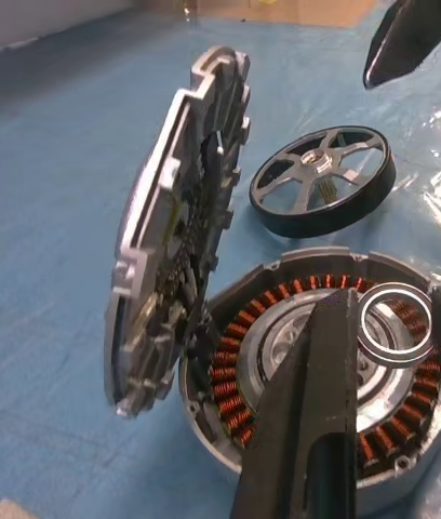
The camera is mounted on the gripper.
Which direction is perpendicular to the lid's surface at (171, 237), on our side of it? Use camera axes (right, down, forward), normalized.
(0.96, 0.27, -0.10)
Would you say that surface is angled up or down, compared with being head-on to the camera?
down
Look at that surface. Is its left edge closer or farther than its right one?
closer
